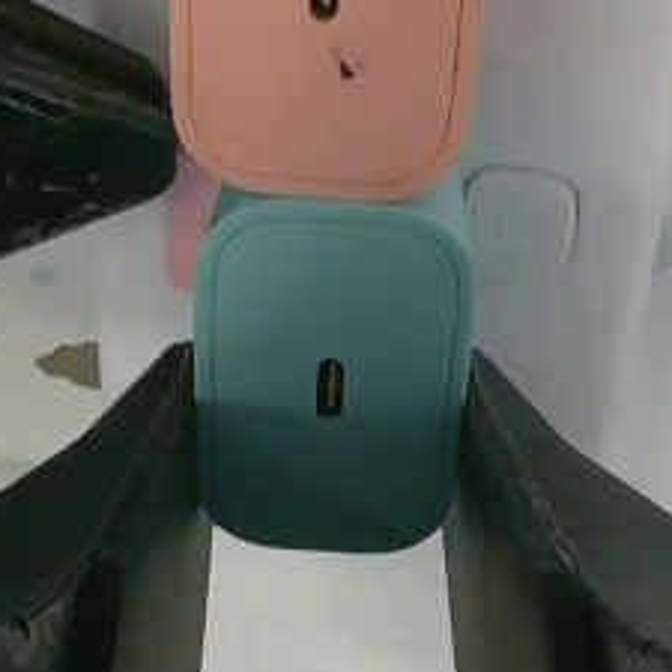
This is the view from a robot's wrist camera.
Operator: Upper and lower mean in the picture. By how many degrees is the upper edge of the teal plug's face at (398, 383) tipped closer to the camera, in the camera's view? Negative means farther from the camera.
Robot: 32
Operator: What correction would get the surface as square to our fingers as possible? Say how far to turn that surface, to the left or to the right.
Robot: Turn it 4° right.
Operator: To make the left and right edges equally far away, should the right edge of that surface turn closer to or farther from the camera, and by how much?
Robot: Turn it 1° farther from the camera.
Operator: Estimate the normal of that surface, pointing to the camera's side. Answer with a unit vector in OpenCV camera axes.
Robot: (-0.06, 0.50, -0.86)
